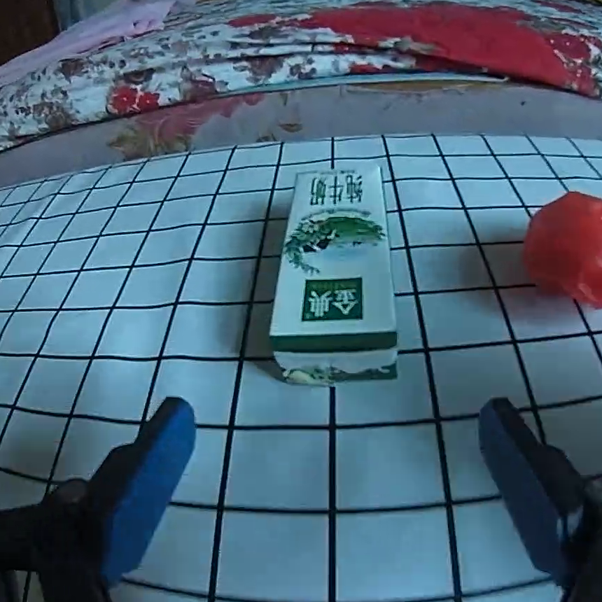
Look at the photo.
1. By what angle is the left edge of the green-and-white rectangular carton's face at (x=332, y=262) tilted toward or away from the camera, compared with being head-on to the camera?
8° away from the camera
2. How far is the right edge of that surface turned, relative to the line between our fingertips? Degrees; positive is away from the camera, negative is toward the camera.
-6
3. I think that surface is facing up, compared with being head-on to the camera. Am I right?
yep
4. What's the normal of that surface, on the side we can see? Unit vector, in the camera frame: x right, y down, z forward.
[-0.15, -0.66, -0.74]
